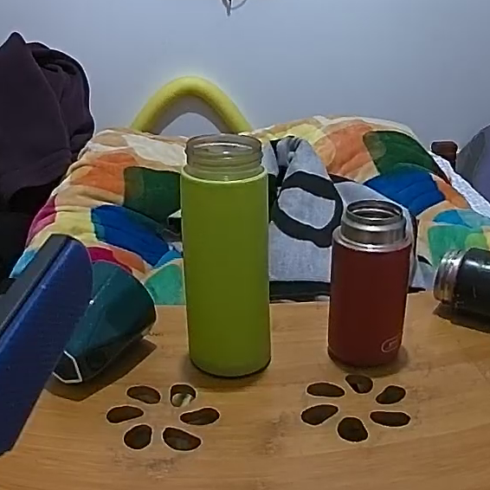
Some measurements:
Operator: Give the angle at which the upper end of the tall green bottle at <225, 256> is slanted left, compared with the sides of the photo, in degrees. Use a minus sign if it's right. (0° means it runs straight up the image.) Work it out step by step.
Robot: Ends: upper <226, 134>; lower <229, 377>
Result: 1
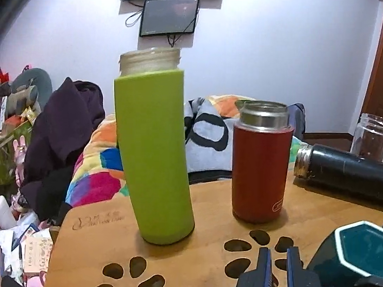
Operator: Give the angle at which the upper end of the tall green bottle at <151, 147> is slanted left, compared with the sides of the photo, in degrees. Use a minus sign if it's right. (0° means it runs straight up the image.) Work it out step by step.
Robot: Ends: upper <148, 48>; lower <171, 244>
Result: 7
